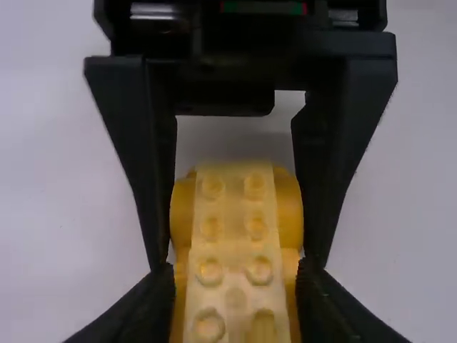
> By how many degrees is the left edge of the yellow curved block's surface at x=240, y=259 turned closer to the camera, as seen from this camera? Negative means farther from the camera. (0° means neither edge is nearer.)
-1
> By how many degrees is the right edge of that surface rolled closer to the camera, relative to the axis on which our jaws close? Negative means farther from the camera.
1
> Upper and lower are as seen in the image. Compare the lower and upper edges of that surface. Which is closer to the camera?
lower
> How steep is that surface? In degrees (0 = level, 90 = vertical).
4 degrees
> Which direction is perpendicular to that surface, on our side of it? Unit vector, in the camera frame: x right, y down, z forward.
(-0.05, -0.58, -0.81)
